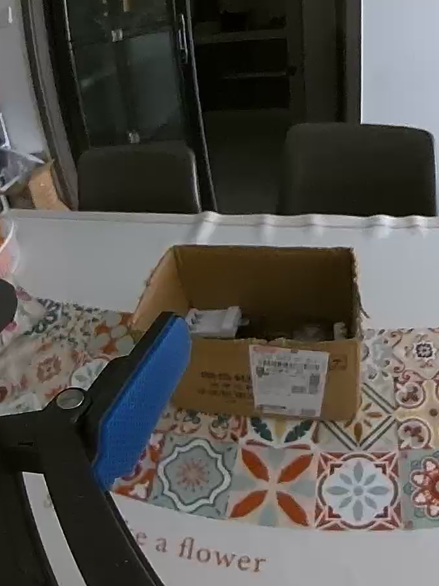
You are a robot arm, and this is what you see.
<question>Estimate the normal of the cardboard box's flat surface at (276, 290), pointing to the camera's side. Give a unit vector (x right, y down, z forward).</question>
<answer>[-0.27, 0.65, -0.71]</answer>
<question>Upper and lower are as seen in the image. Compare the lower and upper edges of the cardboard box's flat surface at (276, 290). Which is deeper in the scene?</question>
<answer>lower</answer>
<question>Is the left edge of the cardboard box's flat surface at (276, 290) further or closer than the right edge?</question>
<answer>further</answer>
